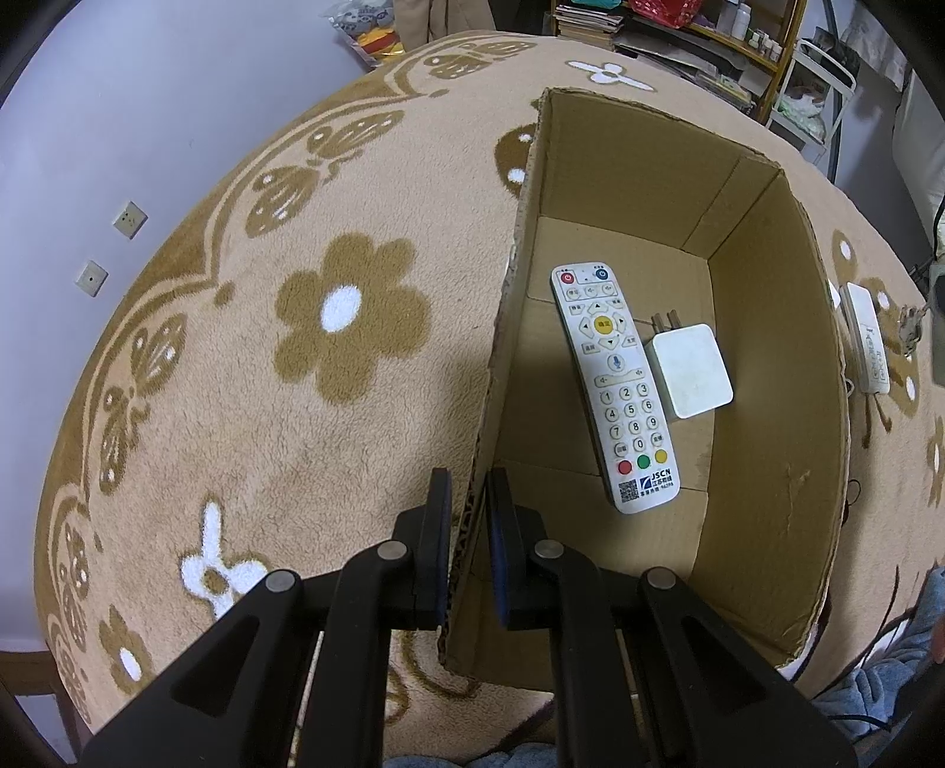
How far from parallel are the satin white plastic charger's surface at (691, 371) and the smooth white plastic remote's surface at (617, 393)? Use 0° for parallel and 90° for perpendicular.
6 degrees
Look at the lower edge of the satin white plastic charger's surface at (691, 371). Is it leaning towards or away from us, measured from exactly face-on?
Towards
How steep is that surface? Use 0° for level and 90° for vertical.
5 degrees
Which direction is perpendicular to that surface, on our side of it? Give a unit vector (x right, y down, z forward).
x=-0.12, y=-0.23, z=-0.97
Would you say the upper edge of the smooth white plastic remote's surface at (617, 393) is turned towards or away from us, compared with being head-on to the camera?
Away
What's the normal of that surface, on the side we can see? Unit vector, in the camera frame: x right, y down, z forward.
x=-0.03, y=-0.29, z=-0.96
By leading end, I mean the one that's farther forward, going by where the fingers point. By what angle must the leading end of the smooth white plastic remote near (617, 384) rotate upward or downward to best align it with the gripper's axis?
Turn it 57 degrees down
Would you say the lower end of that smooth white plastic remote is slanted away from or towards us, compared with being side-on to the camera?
Towards
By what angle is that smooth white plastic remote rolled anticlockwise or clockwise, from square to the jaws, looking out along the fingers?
13 degrees anticlockwise
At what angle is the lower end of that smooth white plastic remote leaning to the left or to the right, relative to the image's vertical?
16 degrees right
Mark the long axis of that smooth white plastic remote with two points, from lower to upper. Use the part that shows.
(648, 511) and (573, 260)
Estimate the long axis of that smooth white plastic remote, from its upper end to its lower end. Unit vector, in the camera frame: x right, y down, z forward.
x=0.19, y=0.94, z=-0.29
